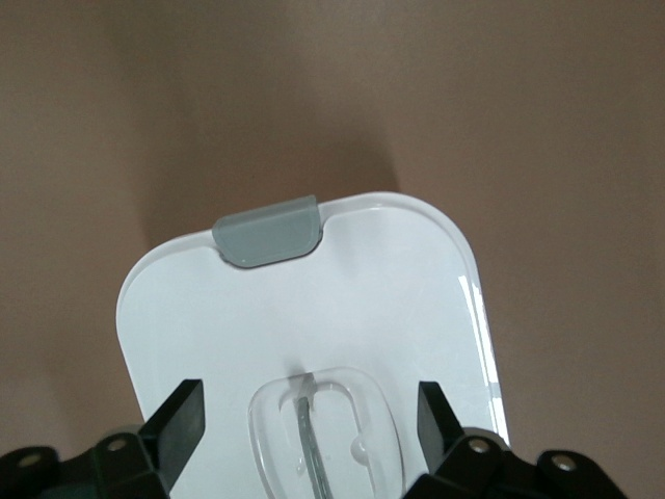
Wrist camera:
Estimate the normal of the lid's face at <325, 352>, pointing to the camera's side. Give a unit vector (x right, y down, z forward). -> [-0.03, 0.18, -0.98]
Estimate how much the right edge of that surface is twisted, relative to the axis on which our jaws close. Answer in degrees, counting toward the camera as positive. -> 1
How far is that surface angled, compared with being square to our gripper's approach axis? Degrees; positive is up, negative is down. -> -6
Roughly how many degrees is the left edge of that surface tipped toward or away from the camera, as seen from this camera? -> away by 3 degrees
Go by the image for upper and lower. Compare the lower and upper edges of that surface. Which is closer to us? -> upper
